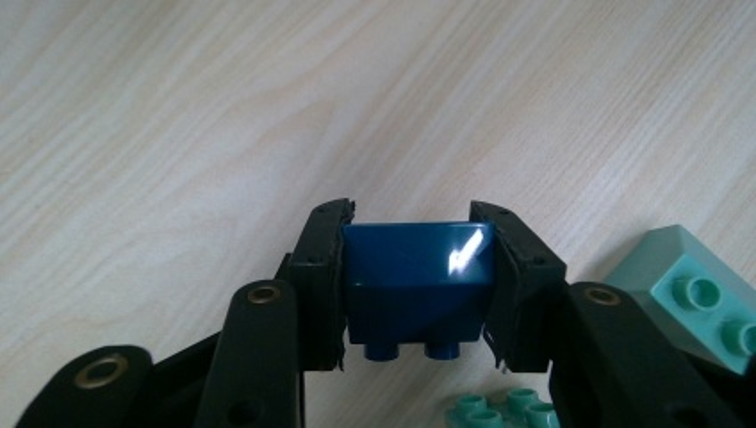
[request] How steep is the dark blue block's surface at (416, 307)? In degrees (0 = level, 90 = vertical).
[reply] 36°.
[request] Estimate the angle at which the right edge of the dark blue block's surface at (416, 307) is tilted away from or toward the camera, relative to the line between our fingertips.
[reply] 1° away.
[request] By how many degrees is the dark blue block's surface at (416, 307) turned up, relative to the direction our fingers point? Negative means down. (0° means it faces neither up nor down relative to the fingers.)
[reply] -7
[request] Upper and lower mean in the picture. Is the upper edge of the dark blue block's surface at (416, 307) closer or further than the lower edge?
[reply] Closer.
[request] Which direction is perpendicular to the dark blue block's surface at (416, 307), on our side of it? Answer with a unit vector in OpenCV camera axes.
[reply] (0.01, 0.42, -0.91)
